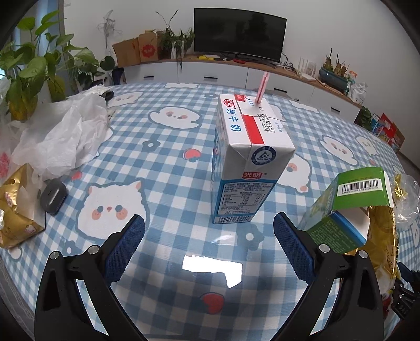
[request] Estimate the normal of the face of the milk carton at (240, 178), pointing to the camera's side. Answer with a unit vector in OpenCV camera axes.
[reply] (0.03, 0.77, -0.64)
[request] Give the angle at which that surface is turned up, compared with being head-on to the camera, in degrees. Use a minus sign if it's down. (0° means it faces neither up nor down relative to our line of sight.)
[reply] -54
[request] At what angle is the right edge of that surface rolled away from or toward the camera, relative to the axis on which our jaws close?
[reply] 1° away from the camera
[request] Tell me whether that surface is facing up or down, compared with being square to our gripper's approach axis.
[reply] Down
